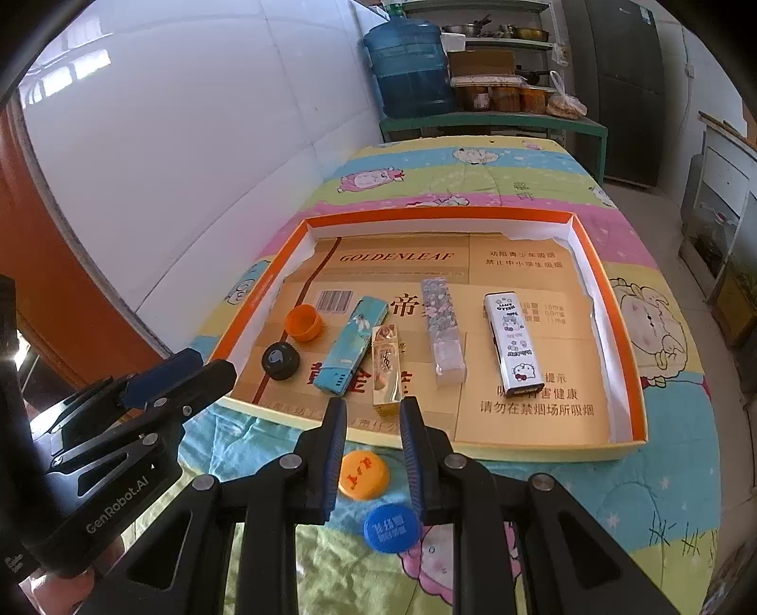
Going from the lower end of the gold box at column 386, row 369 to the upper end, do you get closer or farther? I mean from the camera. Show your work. Ends: upper column 384, row 325; lower column 388, row 413
Axis, lower to upper (right, down, forward): x=-0.02, y=-0.70, z=0.71
Result: farther
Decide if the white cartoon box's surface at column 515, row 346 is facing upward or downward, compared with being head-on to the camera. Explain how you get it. Normal (right, down, forward): x=-0.24, y=-0.64, z=-0.73
Result: up
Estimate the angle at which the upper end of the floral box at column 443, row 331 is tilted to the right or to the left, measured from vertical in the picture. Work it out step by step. Ends: upper column 433, row 277; lower column 451, row 385
Result: left by 10 deg
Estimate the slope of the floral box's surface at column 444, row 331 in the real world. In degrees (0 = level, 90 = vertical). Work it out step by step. Normal (right, down, forward): x=-0.34, y=-0.61, z=-0.72
Up: x=-0.22, y=-0.69, z=-0.69
Result: 9 deg
